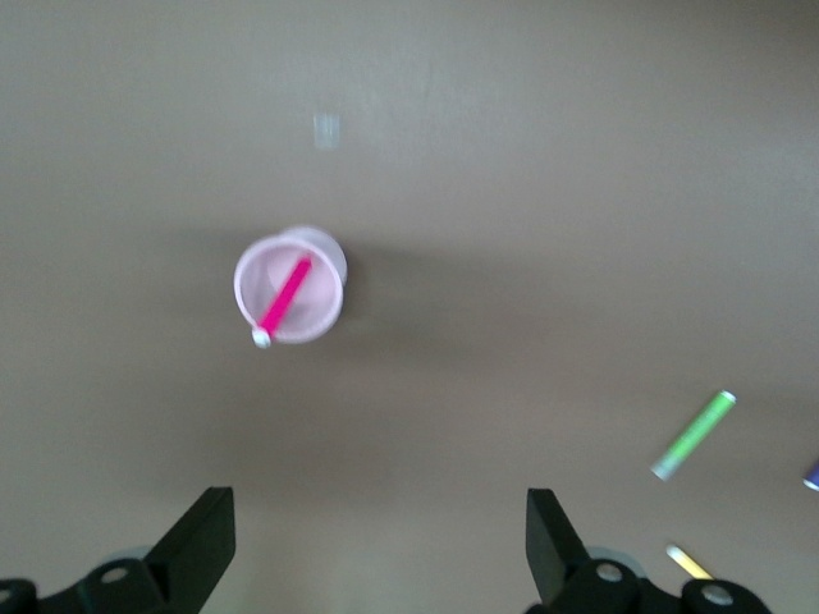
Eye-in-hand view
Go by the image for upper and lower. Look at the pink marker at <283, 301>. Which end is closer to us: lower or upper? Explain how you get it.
Ends: upper <308, 257>; lower <256, 345>
Axis, lower to upper (right, down, forward): (0.26, -0.73, 0.64)
Result: The lower end.
